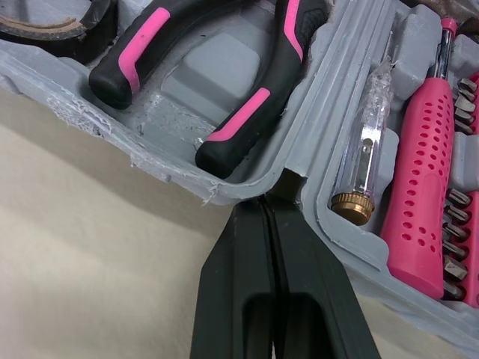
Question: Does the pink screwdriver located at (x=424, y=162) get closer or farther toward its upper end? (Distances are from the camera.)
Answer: farther

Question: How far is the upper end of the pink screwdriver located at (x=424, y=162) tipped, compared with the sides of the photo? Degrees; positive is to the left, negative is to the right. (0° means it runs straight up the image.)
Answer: -9

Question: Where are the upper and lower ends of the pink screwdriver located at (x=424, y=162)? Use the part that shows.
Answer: (x=446, y=18) and (x=404, y=291)

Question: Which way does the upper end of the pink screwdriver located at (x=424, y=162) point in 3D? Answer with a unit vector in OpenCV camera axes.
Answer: [0.41, -0.79, 0.46]

